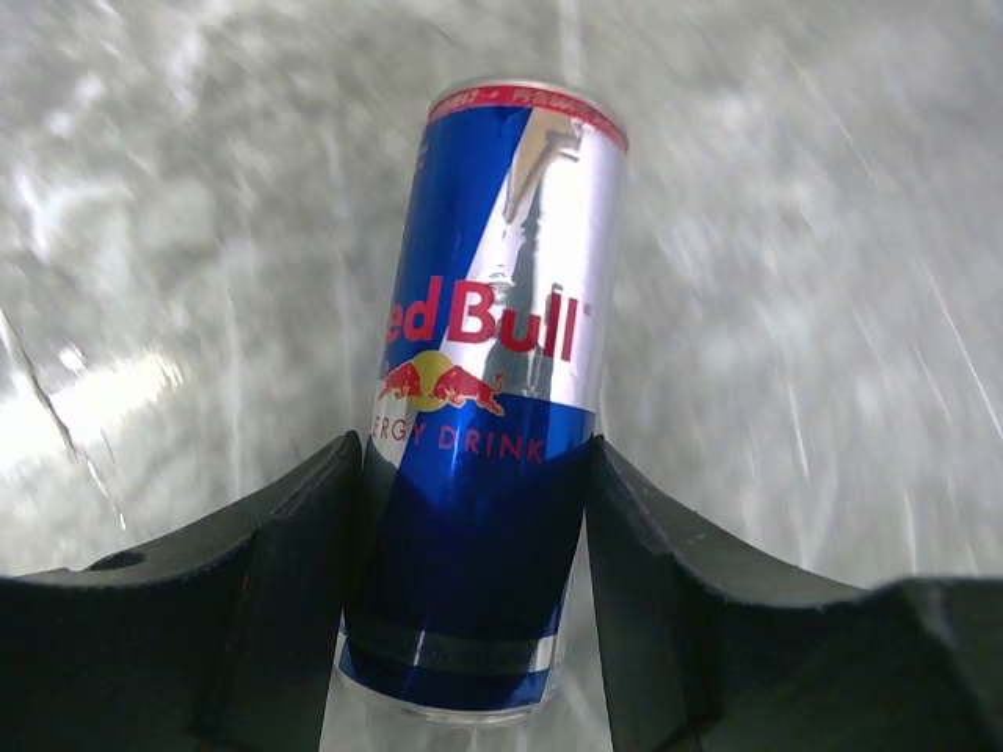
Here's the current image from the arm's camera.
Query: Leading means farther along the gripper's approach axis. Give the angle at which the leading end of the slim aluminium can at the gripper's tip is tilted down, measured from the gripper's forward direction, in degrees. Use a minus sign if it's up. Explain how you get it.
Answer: Ends: upper (527, 79); lower (444, 720)
Axis, lower to upper (right, down, forward): (0.12, -0.98, 0.15)
Fingers: (0.01, -0.77, 0.64)
Result: -31
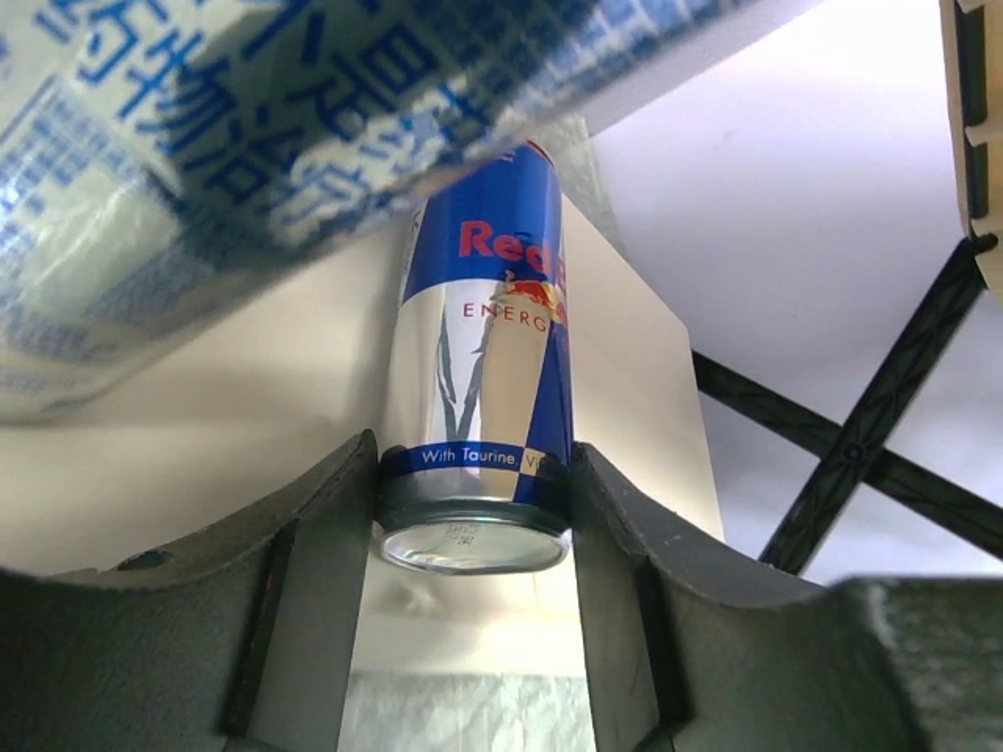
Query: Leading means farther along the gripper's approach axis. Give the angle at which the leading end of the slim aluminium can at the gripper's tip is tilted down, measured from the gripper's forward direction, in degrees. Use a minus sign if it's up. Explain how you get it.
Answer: Ends: upper (490, 141); lower (468, 574)
Axis, lower to upper (right, down, forward): (0.02, -0.86, 0.51)
Fingers: (0.01, -0.77, 0.64)
Result: -9
